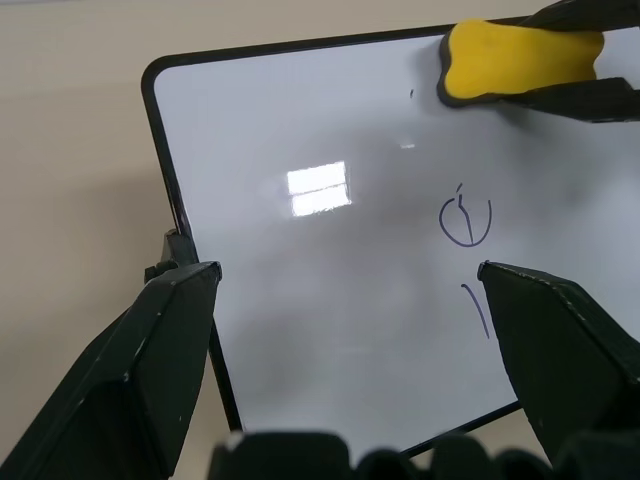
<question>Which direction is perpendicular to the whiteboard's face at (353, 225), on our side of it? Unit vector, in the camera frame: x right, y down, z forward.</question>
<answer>[0.30, -0.02, -0.96]</answer>
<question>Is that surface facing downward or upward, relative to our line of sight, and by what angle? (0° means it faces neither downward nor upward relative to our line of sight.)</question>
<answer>3° up</answer>
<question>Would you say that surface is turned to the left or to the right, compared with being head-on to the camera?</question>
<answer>right</answer>
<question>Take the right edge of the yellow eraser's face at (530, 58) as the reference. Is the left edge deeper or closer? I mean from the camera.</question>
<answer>closer</answer>
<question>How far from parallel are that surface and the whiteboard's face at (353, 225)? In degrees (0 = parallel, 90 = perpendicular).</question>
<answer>17°</answer>
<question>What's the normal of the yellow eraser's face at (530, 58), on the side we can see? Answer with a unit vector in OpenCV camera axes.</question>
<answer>[0.08, 0.18, -0.98]</answer>
